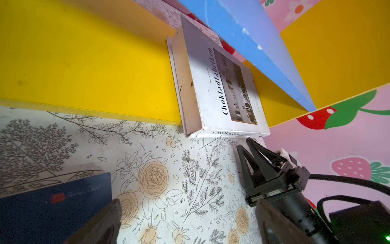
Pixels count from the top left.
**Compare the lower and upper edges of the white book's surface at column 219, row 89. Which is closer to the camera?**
Lower

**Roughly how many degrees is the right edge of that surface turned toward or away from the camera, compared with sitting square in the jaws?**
Away by 39°

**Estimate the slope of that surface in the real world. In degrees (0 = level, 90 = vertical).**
2°

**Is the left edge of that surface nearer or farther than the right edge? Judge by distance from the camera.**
Nearer

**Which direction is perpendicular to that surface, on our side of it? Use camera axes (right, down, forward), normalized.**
(0.66, -0.35, -0.67)

